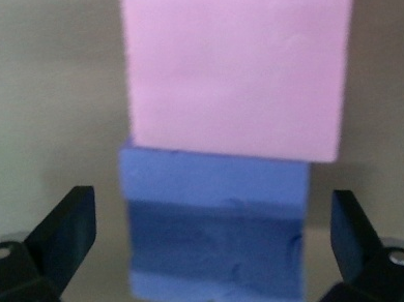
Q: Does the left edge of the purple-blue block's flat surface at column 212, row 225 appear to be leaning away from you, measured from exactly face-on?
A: yes
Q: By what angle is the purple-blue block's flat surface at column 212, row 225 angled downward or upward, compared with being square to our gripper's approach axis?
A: down by 14°
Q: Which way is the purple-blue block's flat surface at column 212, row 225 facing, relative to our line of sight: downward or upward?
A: down
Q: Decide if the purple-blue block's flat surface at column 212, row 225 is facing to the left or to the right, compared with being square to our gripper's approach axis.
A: left
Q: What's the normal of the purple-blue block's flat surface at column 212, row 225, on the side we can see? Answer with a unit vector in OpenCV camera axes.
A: (-0.25, 0.52, -0.82)
